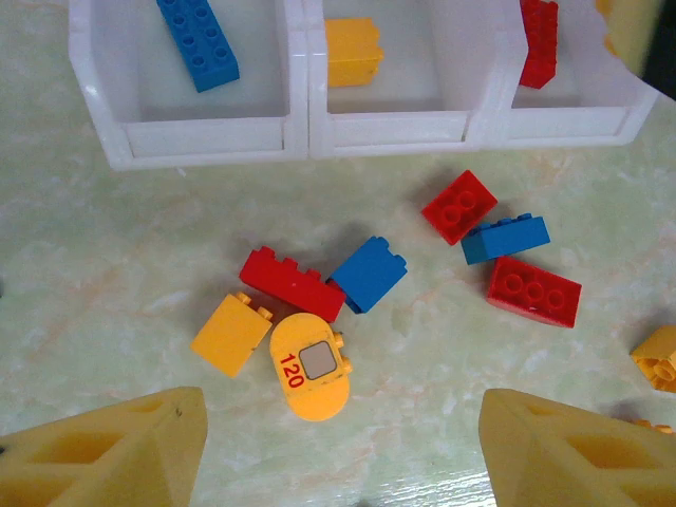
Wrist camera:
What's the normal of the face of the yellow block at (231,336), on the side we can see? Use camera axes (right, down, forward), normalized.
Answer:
x=0.15, y=-0.15, z=-0.98
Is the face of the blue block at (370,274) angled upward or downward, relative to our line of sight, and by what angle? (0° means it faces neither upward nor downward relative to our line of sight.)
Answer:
Up by 6 degrees
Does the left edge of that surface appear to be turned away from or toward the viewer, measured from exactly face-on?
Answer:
Toward
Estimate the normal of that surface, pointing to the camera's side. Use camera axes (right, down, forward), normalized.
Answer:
x=0.14, y=-0.15, z=-0.98
